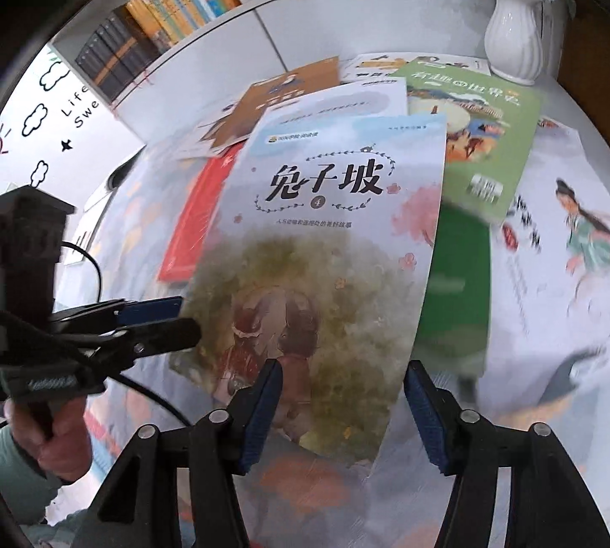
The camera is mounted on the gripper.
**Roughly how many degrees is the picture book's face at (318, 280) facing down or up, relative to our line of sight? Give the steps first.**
Normal (right, down, forward): (-0.45, -0.33, -0.83)
Result: 20° up

